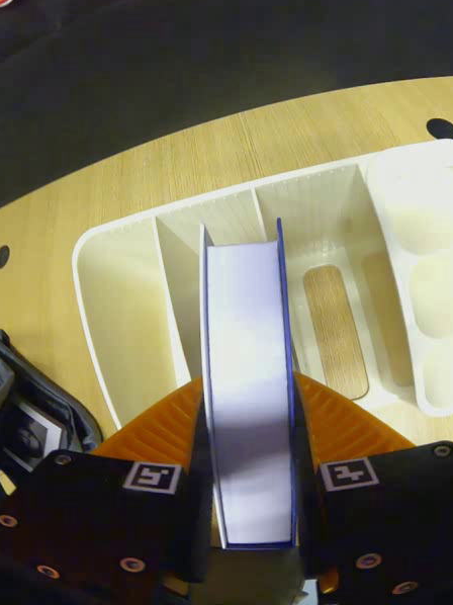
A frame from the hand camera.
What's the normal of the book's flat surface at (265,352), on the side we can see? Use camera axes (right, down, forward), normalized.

x=-0.09, y=-0.18, z=-0.98

